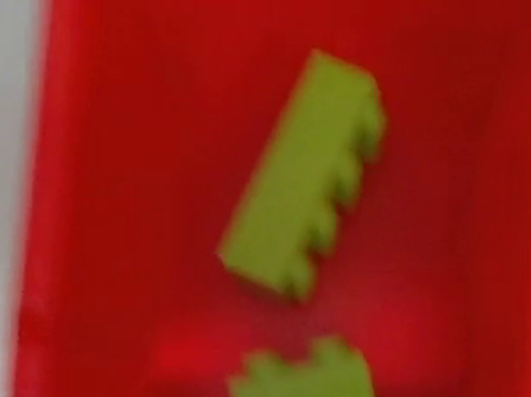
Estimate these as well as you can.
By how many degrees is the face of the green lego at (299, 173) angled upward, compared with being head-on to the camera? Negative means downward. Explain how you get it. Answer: Normal (right, down, forward): (-0.09, -0.30, -0.95)
Result: 19
